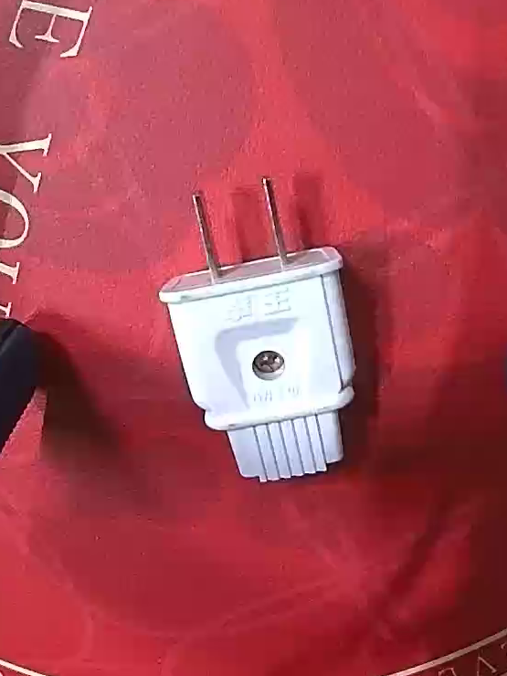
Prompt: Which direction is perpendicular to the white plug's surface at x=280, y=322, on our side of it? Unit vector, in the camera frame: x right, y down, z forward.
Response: x=0.08, y=0.27, z=-0.96

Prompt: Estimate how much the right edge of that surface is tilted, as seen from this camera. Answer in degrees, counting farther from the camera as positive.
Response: 8

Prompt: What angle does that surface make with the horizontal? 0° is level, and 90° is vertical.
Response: 5 deg

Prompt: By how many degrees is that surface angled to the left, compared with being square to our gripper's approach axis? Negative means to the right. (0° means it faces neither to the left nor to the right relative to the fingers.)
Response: -7

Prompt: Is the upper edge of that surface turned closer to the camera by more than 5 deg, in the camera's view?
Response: Yes

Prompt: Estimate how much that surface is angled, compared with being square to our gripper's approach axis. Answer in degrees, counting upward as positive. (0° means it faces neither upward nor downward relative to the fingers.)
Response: 17

